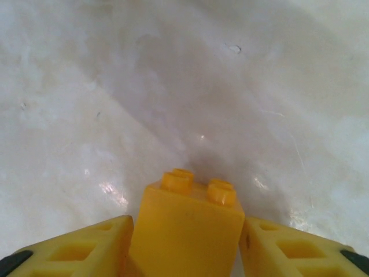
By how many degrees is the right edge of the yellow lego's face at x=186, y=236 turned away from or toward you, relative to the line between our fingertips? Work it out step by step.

Normal (right, down, forward): (-0.10, -0.05, -0.99)
Line between the fingertips: (1.00, 0.00, 0.00)
Result: 6° toward me.

